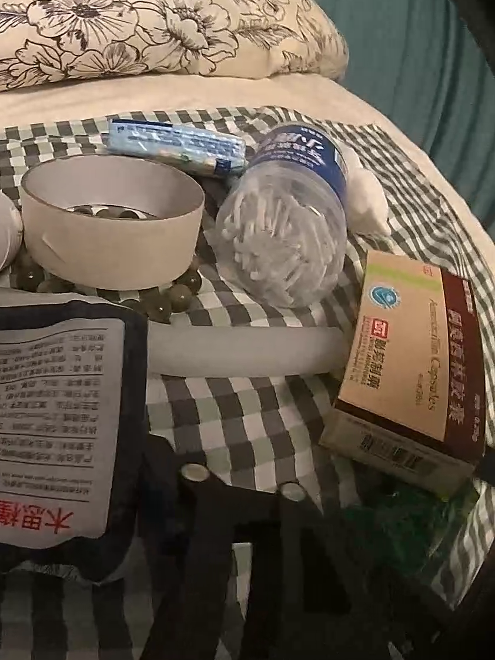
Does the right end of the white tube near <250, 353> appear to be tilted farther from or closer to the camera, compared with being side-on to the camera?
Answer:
Farther from the camera.
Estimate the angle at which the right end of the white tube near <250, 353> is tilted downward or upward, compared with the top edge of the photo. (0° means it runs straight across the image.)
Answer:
0°.
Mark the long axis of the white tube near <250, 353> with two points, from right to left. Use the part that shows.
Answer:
<349, 352> and <148, 351>
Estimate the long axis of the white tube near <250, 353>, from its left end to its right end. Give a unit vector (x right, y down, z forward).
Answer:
x=0.90, y=0.03, z=0.44
